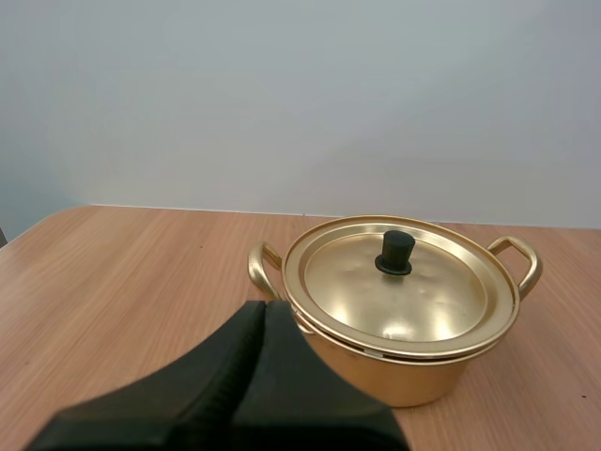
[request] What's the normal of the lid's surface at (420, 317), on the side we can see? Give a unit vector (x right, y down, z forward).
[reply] x=0.02, y=-0.87, z=-0.49
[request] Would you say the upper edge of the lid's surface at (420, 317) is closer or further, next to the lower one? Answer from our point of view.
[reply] further
